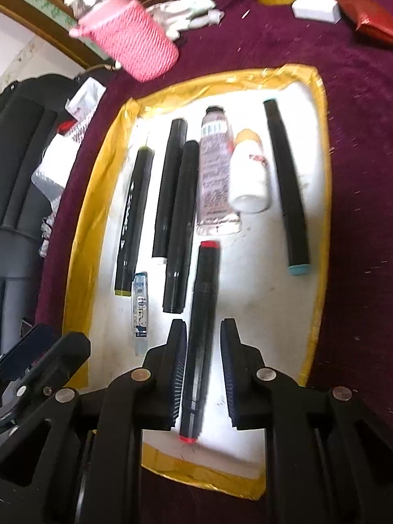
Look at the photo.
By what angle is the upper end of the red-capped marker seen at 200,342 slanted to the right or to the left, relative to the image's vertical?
Right by 6 deg
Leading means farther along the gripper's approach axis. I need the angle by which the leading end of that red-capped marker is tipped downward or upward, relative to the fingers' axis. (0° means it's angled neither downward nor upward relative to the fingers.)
Up by 63 deg
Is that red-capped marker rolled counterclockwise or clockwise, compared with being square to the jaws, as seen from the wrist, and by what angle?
CW by 6 deg
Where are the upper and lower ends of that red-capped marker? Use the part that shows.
210,240 and 189,441
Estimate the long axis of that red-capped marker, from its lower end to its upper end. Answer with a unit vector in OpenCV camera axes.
(0.11, -0.97, 0.20)
